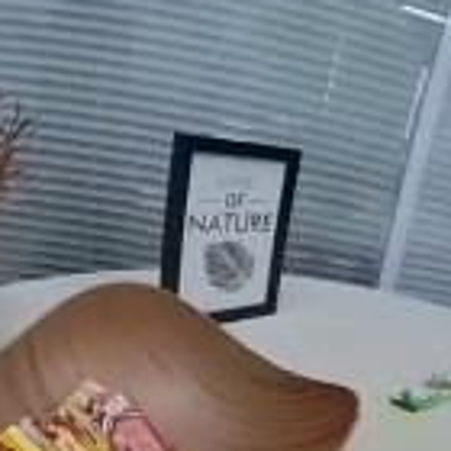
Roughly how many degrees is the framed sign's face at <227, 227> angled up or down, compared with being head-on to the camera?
17 degrees down
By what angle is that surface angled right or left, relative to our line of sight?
35 degrees right
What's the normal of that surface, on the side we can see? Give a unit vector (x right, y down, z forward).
(0.55, 0.24, -0.80)
